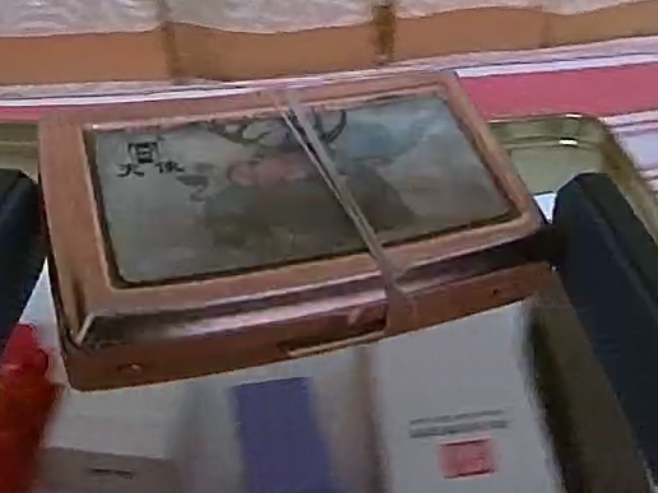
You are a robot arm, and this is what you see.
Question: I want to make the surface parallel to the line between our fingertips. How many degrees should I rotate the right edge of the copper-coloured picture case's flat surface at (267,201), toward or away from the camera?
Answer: Turn it 7 deg toward the camera.

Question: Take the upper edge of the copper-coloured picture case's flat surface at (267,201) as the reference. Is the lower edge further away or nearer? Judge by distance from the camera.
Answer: Nearer.

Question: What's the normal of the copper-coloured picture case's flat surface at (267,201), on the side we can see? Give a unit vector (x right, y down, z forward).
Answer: x=0.16, y=-0.53, z=-0.83

